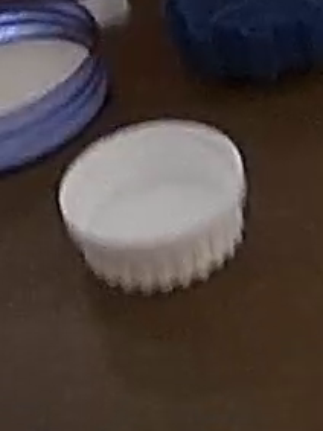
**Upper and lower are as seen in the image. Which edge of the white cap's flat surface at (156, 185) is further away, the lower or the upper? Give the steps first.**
Normal (right, down, forward): (-0.17, -0.74, -0.65)
Result: the upper edge

